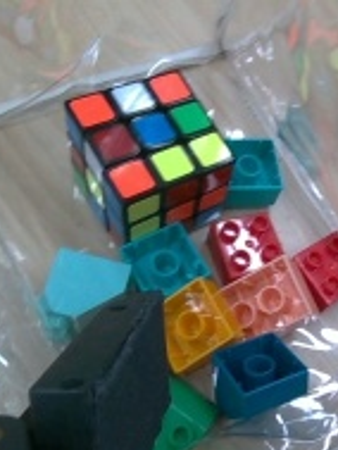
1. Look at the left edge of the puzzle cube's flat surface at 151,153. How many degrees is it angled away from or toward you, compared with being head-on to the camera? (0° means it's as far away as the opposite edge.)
toward by 4 deg
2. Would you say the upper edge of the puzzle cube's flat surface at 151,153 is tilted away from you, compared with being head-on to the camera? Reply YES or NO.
YES
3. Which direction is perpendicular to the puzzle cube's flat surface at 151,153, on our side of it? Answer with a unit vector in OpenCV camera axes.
(0.08, -0.47, -0.88)
